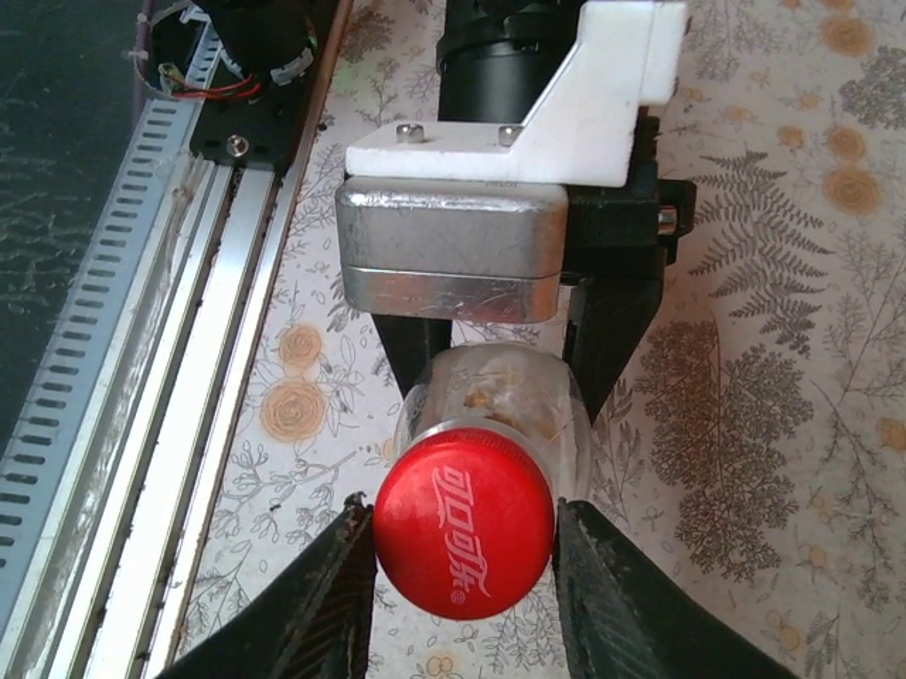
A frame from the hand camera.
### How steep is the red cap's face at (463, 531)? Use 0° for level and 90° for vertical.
24°

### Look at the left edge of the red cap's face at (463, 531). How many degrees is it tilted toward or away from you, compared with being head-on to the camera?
4° away from me

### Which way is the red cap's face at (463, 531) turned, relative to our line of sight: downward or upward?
downward

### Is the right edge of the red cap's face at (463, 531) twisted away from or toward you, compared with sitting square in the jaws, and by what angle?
4° toward me

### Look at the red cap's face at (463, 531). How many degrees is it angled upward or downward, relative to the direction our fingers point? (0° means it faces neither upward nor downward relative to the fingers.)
22° upward

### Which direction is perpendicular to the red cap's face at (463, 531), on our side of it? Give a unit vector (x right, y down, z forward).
(-0.09, 0.07, -0.99)

